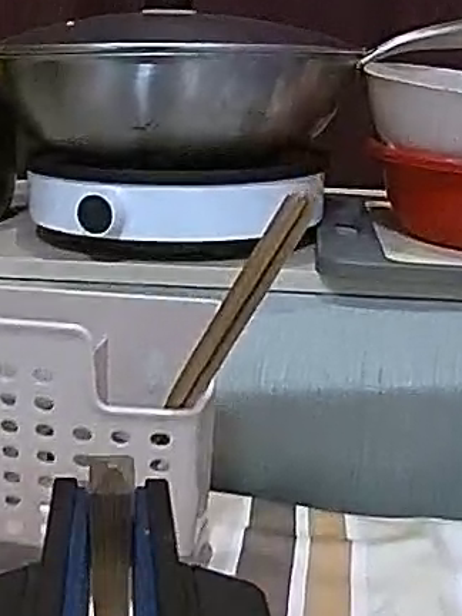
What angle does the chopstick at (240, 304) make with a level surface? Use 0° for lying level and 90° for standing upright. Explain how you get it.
Ends: lower (173, 413); upper (305, 194)
Axis, upper to lower (right, down, forward): (-0.40, 0.67, 0.63)
Up: (0.03, -0.97, -0.25)
Result: 55°
